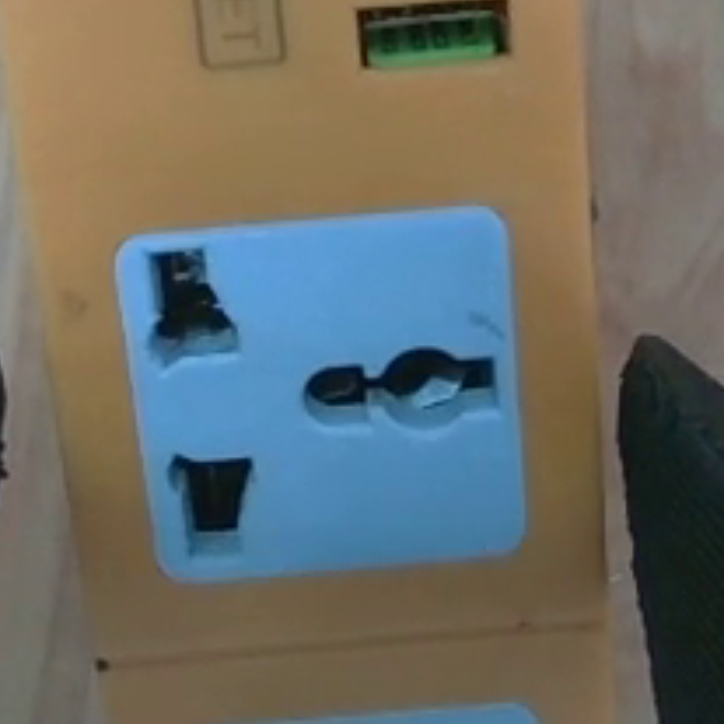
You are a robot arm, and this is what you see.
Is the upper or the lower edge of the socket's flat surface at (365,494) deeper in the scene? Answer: lower
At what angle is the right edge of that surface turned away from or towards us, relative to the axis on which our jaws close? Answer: away by 1°
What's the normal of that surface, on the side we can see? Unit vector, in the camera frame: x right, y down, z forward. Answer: (0.02, 0.39, -0.92)
